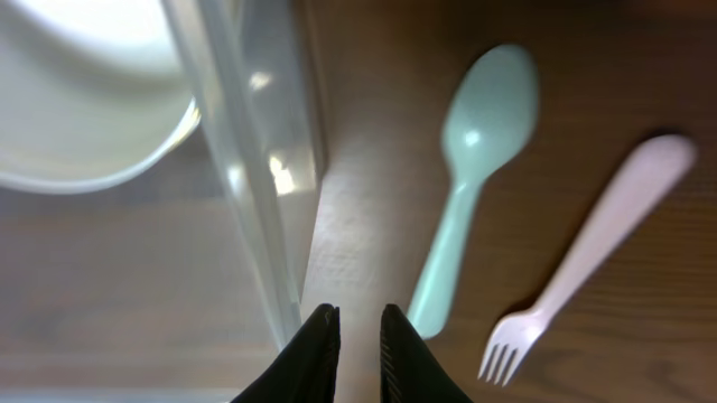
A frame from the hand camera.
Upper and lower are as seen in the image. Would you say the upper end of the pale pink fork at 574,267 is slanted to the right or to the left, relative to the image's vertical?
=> To the right.
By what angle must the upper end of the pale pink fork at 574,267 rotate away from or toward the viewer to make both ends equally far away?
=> Turn it away from the viewer by 30°.
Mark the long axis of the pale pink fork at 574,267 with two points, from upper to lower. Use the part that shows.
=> 681,137 and 481,380
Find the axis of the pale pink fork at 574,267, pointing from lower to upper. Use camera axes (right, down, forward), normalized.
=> [0.27, -0.80, -0.53]
